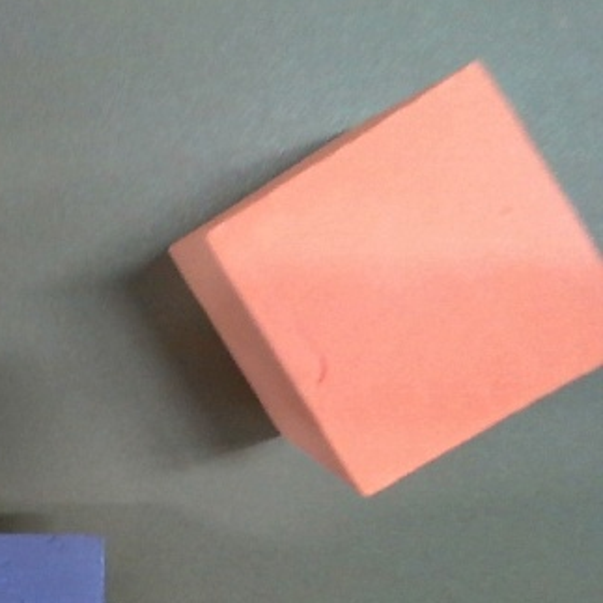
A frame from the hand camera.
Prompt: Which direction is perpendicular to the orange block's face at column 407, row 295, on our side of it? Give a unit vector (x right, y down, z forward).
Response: (0.26, 0.02, -0.96)

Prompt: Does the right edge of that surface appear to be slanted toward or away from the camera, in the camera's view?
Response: Away

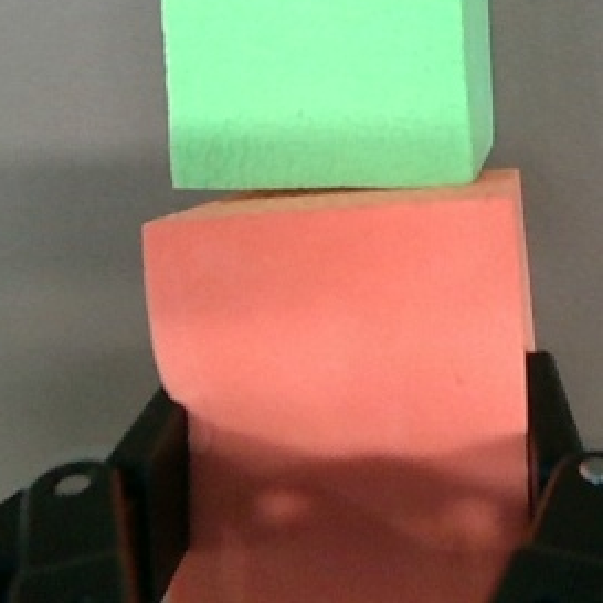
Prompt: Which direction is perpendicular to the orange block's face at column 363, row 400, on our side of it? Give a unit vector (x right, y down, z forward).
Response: (-0.21, 0.25, -0.94)

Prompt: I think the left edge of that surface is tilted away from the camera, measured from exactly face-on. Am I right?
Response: Yes

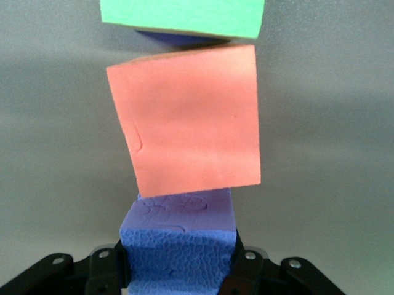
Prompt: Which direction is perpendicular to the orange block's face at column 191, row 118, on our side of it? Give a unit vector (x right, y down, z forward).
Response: (-0.01, 0.40, -0.92)

